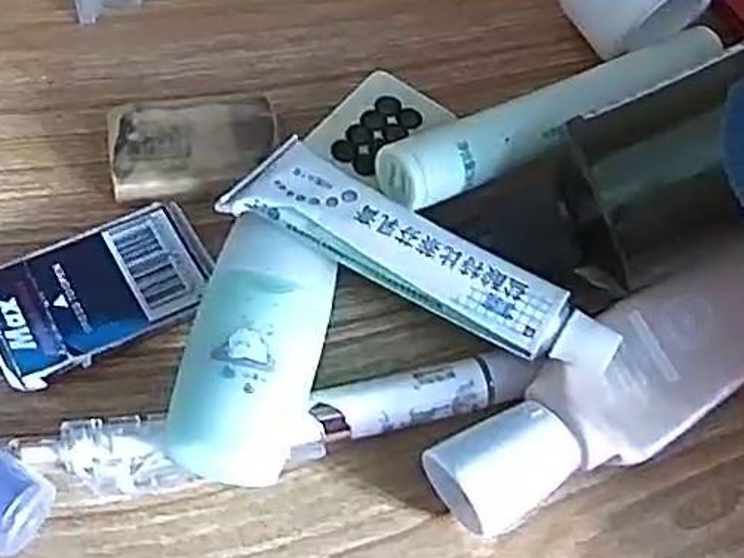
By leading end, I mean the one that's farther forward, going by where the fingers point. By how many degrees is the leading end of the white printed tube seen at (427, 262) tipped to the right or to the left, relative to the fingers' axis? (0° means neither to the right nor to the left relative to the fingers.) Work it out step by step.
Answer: Ends: left (246, 157); right (614, 356)
Axis, right to left (right, down, forward): (-0.83, -0.51, 0.24)
Fingers: (-0.03, -0.70, 0.71)
Result: Left by 56°.
